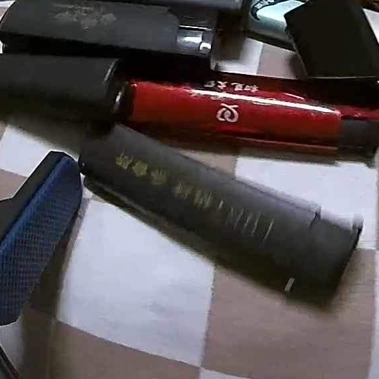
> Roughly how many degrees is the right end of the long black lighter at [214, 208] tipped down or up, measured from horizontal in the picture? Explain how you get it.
Ends: right [346, 268]; left [88, 136]
Result: 27° down
